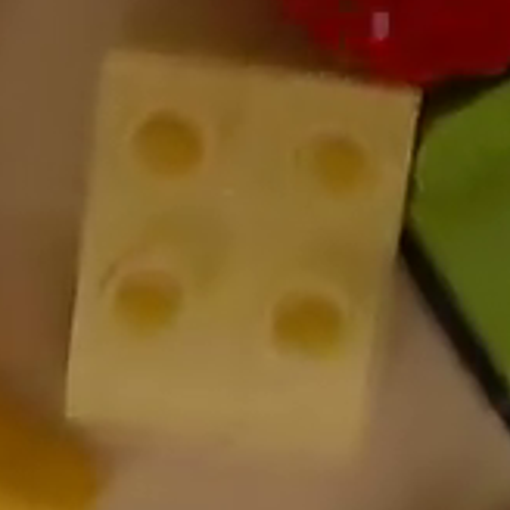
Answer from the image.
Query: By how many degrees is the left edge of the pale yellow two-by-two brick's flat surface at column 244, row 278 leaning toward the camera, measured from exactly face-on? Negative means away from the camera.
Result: 0
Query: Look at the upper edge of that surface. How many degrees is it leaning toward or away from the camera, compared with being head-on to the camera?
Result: 20 deg toward the camera.
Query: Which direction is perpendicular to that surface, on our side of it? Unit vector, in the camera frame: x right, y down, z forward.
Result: (0.00, 0.32, -0.95)
